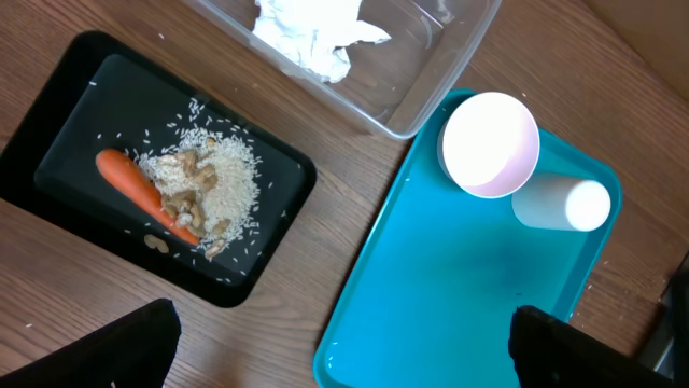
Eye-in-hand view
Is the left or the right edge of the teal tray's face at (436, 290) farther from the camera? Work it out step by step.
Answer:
Normal (right, down, forward): (0.15, 0.07, -0.99)
Result: right
